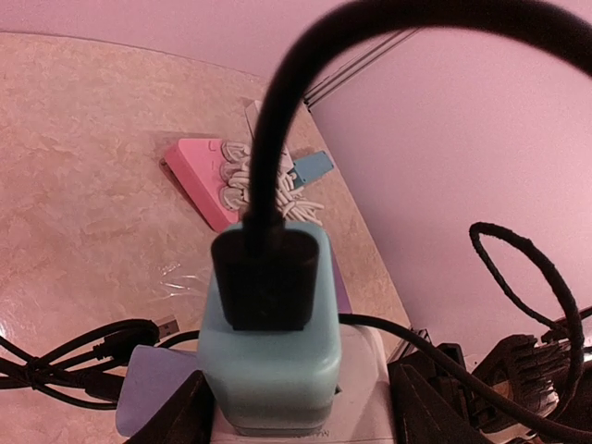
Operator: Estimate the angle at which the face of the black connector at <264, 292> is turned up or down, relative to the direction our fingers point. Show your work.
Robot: Normal (right, down, forward): [0.01, 0.52, -0.85]
Fingers: [0.00, -0.44, 0.90]
Result: 5° down
